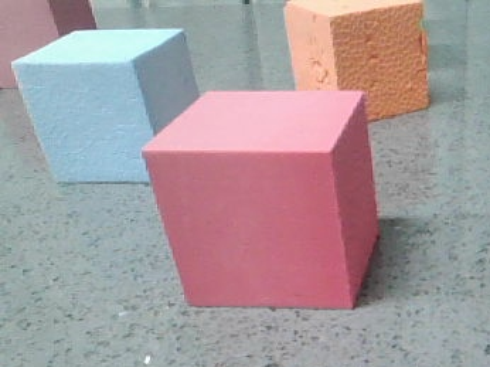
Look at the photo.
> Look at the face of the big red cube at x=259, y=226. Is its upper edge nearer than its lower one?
yes
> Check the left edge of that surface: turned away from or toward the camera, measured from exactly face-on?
away from the camera
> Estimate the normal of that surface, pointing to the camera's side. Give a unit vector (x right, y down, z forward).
(-0.31, 0.41, -0.86)
